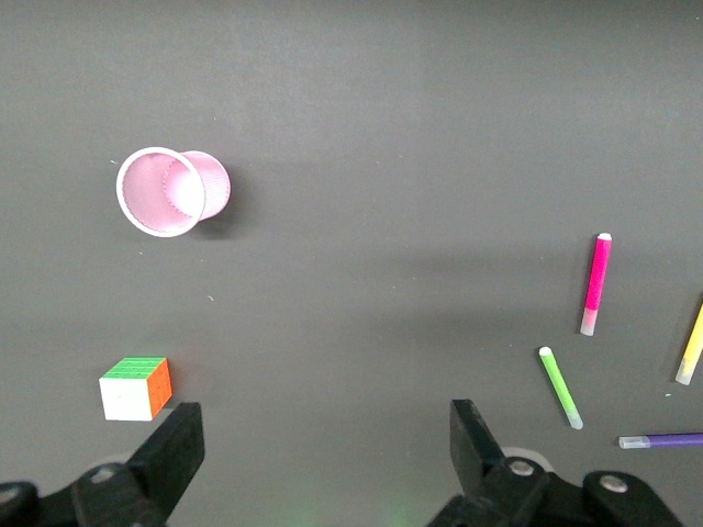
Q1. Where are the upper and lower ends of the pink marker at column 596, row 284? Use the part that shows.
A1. column 605, row 233 and column 586, row 335

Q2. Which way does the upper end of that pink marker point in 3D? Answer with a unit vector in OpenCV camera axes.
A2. (-0.01, -0.95, -0.30)

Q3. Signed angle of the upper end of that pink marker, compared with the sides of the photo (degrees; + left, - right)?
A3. -10

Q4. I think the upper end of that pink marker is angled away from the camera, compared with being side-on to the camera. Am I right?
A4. nope

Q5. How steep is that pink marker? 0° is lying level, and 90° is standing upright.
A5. 3 deg

